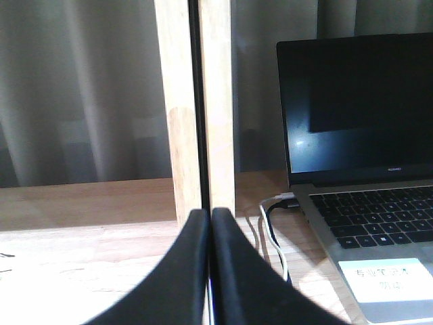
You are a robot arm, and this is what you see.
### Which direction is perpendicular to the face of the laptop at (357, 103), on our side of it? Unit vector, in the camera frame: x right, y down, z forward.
x=0.01, y=0.15, z=-0.99

